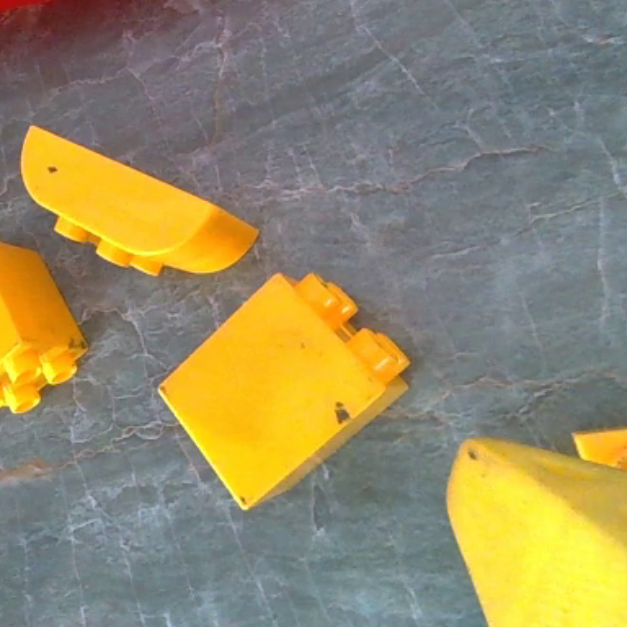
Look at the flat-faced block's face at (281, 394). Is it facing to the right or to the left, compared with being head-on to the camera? To the left
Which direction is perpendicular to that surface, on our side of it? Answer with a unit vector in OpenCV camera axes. (-0.26, -0.08, -0.96)
